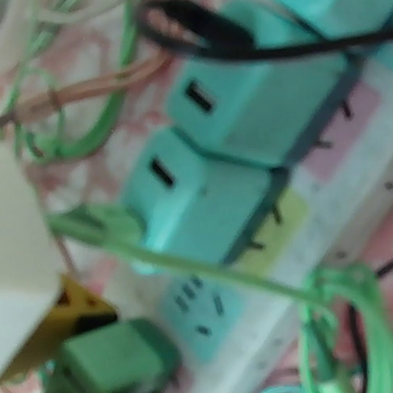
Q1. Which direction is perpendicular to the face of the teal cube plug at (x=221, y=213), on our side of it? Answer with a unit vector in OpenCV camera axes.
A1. x=0.60, y=0.57, z=-0.56

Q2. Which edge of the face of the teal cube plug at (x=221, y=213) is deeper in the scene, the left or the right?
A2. Right.

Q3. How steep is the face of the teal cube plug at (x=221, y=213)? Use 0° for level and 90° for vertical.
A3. 89 degrees.

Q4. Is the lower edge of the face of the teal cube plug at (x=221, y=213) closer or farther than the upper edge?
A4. Farther.

